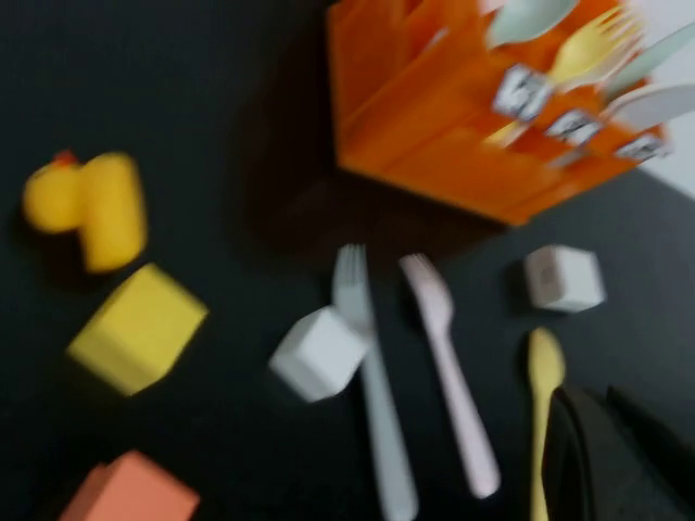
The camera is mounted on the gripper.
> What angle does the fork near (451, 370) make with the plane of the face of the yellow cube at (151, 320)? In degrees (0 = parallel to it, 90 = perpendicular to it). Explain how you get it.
Ends: upper (419, 253); lower (486, 497)
Axis, lower to upper (right, down, forward): [-0.23, -0.94, 0.24]
Other normal: [0.61, -0.37, -0.71]
Result: 2 degrees
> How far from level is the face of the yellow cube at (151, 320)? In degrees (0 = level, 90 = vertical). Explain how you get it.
Normal (right, down, forward): [0.61, -0.37, -0.71]
Up: [0.62, -0.36, -0.69]
Result: 1 degree
